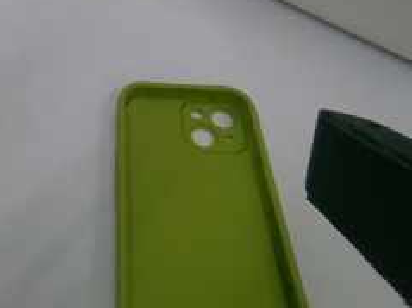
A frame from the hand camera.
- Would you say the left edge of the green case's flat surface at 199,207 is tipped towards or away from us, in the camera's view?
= Towards us.
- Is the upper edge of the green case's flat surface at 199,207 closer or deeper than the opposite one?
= Deeper.
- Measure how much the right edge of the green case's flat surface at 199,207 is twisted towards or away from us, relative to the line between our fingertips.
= 2 degrees away from us.
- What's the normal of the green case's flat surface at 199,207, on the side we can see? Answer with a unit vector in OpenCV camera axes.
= x=0.28, y=-0.49, z=-0.83
